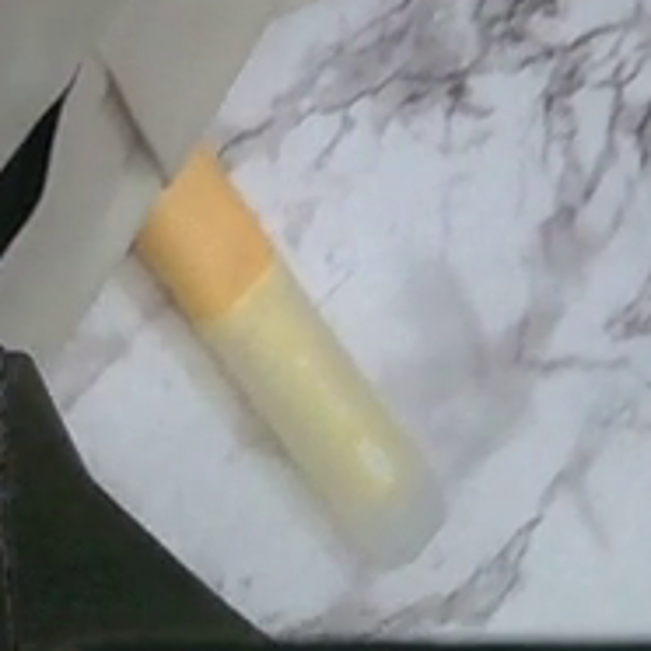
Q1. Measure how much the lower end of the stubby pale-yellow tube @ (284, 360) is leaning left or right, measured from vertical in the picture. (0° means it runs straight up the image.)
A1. right by 36 degrees

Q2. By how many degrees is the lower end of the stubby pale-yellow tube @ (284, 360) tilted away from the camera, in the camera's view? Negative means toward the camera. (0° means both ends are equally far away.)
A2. 30

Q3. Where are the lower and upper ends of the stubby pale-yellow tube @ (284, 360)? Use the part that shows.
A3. (421, 549) and (153, 180)

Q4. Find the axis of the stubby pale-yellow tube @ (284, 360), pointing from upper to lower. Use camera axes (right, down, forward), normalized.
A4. x=0.50, y=0.72, z=0.49

